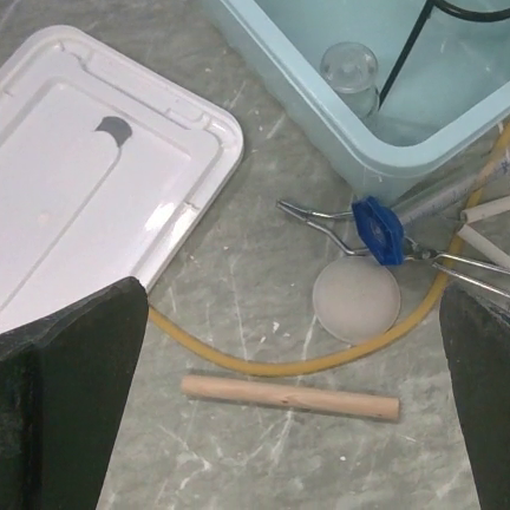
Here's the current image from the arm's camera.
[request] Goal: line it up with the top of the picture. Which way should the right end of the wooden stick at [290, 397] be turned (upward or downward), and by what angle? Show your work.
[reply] Ends: right [399, 409]; left [181, 384]
Result: turn it upward by 7 degrees
